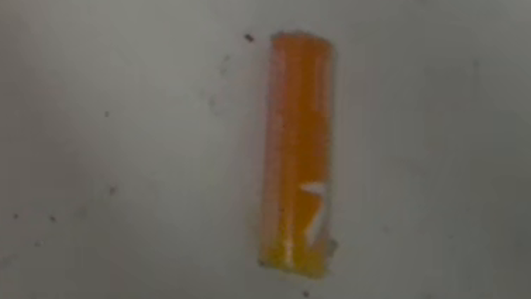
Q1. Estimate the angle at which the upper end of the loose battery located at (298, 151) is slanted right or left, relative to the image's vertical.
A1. 1 degree left

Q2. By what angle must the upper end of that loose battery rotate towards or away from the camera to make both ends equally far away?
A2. turn it 5 degrees towards the camera

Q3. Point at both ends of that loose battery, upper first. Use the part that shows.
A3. (297, 31) and (299, 276)

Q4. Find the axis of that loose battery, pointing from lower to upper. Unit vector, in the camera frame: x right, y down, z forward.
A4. x=0.08, y=-0.99, z=0.09

